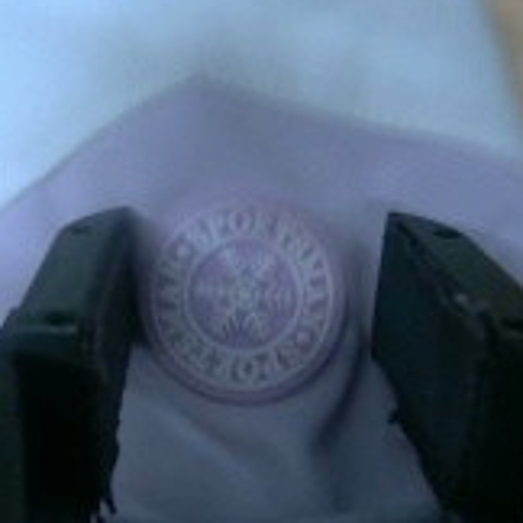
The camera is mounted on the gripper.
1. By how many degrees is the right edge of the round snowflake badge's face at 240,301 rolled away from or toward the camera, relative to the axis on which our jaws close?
Toward the camera by 3 degrees.
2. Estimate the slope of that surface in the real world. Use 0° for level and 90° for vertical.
6 degrees.
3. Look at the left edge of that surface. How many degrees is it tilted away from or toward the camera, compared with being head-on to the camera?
Toward the camera by 1 degree.
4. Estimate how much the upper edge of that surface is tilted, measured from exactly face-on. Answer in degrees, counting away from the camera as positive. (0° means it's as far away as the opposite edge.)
5
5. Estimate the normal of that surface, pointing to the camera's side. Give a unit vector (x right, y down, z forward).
(0.05, -0.15, -0.99)
